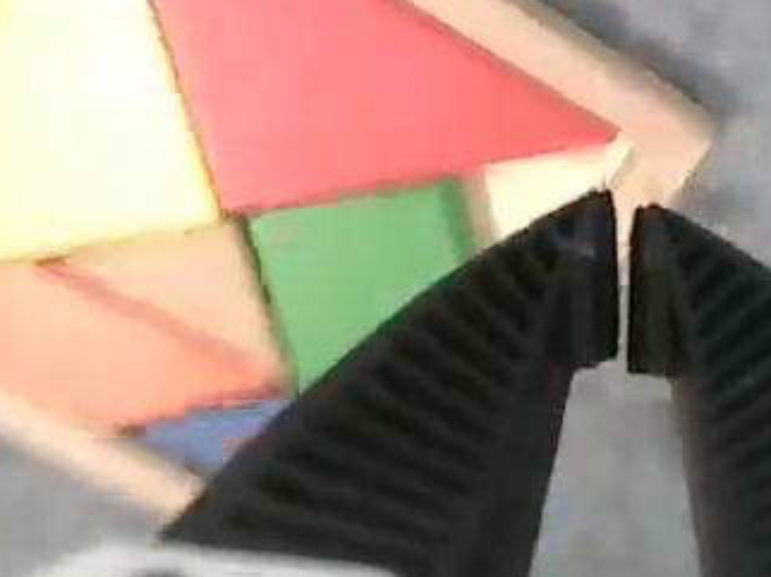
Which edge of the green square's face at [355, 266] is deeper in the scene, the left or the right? left
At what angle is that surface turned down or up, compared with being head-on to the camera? 28° down
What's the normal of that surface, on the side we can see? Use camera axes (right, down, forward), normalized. x=-0.20, y=0.48, z=-0.86
